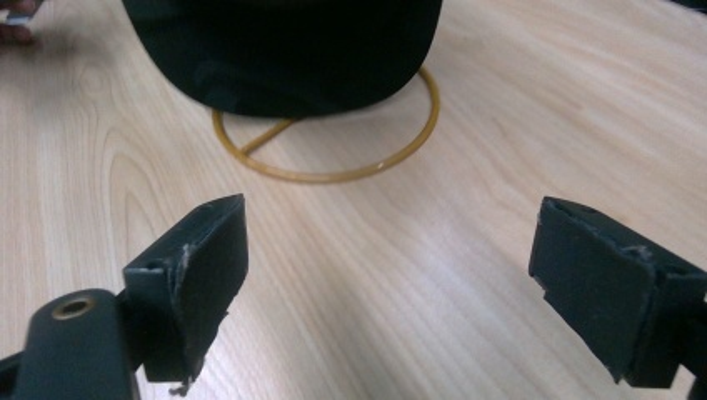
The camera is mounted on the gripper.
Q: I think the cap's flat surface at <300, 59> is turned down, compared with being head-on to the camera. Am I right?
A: Yes
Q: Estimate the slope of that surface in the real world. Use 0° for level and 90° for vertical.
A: 80 deg
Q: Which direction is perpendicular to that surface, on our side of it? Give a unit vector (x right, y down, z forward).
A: x=0.20, y=0.66, z=-0.73
